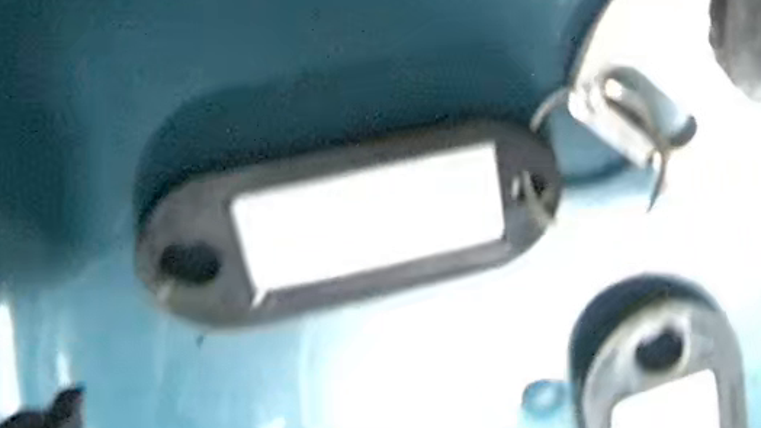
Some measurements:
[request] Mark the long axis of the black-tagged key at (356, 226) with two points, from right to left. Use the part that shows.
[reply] (560, 176) and (140, 280)
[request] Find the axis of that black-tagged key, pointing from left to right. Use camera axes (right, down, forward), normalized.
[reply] x=0.98, y=-0.21, z=-0.06
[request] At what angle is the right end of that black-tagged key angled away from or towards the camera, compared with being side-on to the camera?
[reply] 5 deg towards
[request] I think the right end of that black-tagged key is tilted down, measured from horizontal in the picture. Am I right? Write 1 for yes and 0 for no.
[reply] 0
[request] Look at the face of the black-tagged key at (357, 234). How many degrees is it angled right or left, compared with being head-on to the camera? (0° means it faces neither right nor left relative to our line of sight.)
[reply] 3 deg right
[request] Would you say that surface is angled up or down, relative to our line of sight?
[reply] down
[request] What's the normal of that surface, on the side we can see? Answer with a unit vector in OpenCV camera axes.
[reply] x=0.06, y=0.50, z=-0.86
